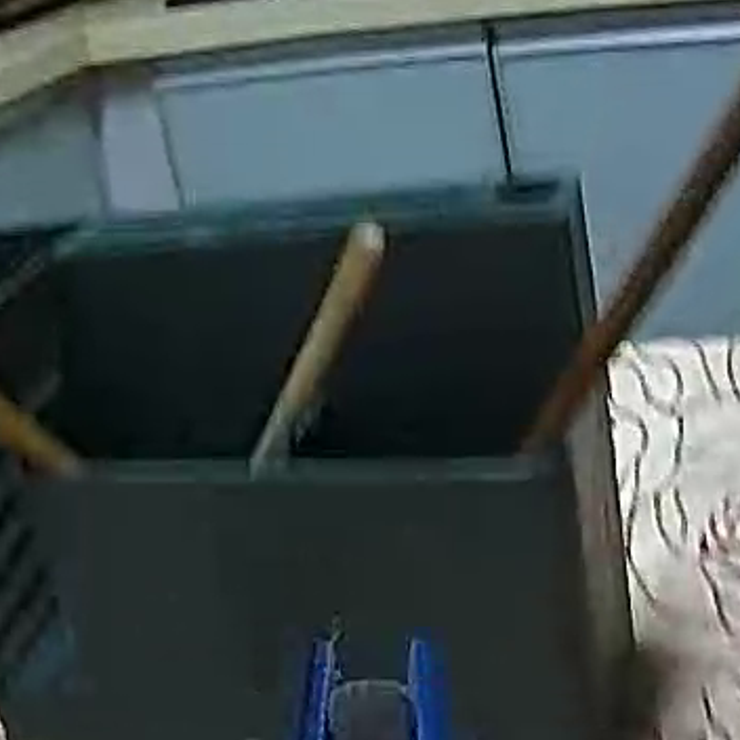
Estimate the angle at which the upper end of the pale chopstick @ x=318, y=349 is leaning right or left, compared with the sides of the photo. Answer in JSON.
{"direction": "right", "degrees": 26}
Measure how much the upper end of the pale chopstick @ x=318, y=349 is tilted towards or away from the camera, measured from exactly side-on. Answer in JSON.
{"direction": "towards", "degrees": 44}
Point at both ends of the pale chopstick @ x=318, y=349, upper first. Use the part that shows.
x=378, y=224 and x=258, y=474
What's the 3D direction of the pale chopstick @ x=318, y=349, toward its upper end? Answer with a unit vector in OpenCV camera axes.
[0.34, -0.64, -0.69]
